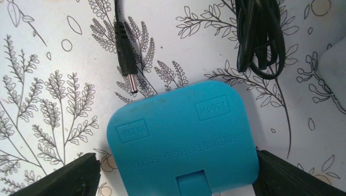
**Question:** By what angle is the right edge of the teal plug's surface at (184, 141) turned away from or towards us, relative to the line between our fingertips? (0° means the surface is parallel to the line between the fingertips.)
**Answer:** 1 degree away

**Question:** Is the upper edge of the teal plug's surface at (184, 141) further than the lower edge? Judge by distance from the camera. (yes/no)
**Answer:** no

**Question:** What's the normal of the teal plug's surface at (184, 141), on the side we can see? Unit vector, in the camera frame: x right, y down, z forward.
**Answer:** x=-0.03, y=0.10, z=-0.99

